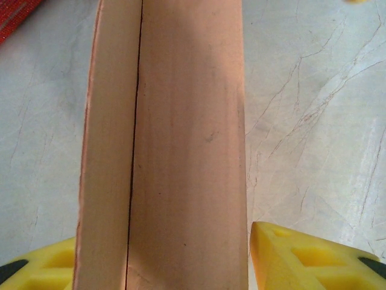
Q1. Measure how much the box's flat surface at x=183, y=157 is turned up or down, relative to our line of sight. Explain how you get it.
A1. Normal (right, down, forward): [-0.03, -0.18, -0.98]
Result: 7 degrees up

